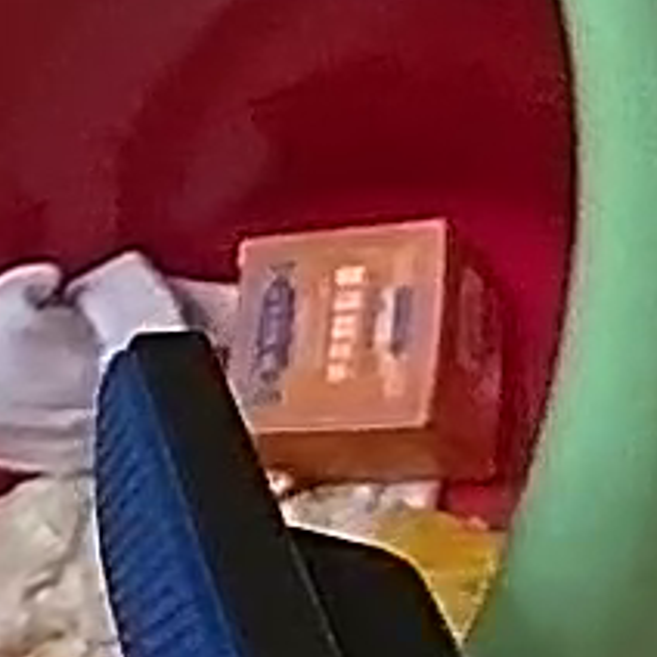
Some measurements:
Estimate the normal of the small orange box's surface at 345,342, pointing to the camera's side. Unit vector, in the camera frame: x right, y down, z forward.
(-0.34, -0.26, -0.91)
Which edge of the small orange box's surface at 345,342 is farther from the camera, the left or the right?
left
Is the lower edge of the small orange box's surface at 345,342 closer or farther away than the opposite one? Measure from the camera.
closer
